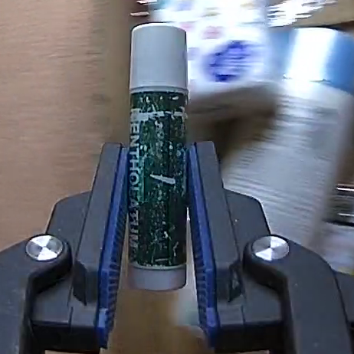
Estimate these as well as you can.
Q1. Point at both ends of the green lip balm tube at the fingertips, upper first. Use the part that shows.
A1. (158,23) and (156,291)

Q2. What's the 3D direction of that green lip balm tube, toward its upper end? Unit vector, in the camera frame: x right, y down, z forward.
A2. (0.00, -1.00, 0.06)

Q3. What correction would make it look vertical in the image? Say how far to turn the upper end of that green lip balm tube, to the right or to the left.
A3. turn it to the left by 1°

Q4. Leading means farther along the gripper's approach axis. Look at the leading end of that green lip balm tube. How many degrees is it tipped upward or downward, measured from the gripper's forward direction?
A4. upward by 55°

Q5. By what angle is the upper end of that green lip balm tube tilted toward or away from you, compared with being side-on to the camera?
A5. away from me by 6°

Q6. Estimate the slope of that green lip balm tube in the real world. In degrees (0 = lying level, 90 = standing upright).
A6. 7°

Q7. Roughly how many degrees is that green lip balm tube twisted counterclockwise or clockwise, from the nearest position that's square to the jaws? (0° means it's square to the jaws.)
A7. clockwise by 1°

